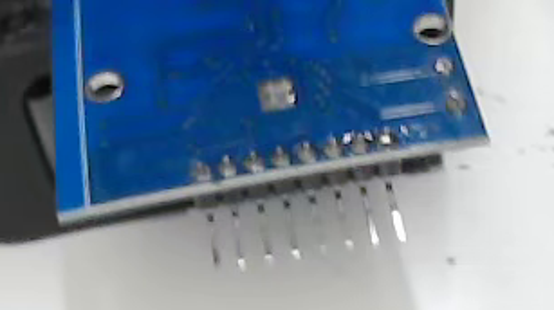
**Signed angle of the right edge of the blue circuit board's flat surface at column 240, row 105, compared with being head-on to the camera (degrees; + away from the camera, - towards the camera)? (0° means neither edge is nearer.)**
-7

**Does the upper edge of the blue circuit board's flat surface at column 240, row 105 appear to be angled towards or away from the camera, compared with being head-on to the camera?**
Away.

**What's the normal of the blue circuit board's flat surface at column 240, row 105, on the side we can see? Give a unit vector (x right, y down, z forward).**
x=-0.07, y=-0.60, z=-0.80

